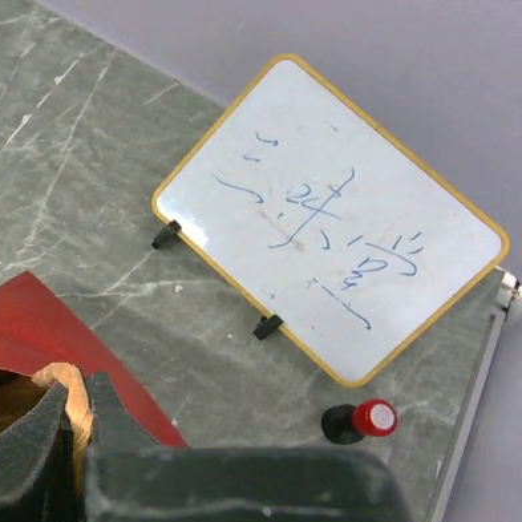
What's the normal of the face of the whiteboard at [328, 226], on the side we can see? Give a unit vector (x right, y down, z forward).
[0.06, 0.00, -1.00]
